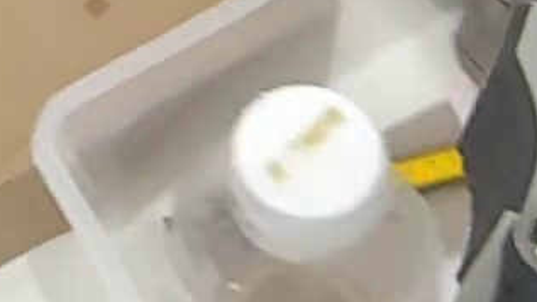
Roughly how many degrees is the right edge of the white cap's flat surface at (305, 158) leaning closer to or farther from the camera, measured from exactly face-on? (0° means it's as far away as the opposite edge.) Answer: 6 deg farther.
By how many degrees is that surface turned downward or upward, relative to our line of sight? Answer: 20 deg up.
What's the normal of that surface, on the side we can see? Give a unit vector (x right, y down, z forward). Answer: [0.05, -0.35, -0.94]
